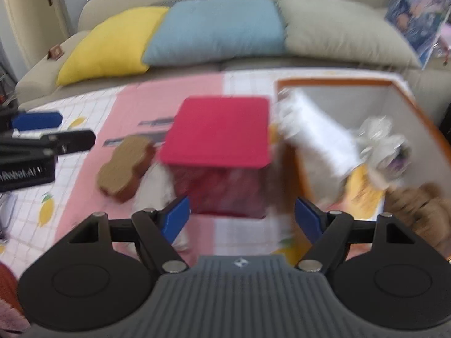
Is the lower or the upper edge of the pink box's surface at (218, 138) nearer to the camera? lower
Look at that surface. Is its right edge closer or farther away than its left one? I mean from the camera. closer
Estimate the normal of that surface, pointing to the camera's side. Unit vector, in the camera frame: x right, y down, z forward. (-0.13, -0.60, -0.79)
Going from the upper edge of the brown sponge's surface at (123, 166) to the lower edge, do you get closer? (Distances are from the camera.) yes
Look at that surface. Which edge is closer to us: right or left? right
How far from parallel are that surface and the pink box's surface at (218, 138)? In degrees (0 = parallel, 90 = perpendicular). 2°
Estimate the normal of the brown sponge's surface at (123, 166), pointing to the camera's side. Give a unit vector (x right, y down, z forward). (-0.16, -0.57, -0.81)
